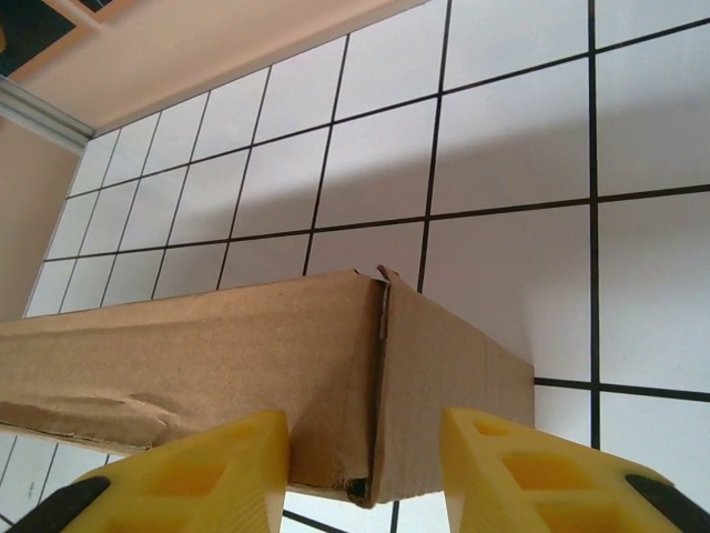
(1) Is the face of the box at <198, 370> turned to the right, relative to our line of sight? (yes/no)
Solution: No
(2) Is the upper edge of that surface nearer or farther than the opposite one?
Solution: Farther
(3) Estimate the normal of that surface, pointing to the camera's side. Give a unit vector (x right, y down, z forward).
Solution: [-0.58, -0.28, -0.76]
